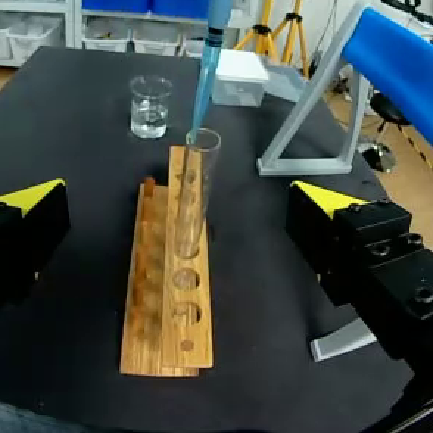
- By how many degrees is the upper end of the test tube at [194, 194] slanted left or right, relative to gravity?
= 2 degrees left
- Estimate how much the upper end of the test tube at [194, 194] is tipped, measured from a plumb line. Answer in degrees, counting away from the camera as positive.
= 3
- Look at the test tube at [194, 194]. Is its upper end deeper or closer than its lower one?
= closer
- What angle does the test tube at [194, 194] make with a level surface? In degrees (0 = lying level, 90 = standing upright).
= 87 degrees
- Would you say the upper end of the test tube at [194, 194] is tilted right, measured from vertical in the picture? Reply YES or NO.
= YES
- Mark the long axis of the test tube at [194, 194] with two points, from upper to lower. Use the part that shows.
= [204, 128] and [183, 258]
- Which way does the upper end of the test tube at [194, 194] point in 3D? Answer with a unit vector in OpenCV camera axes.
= x=0.15, y=-0.63, z=-0.76
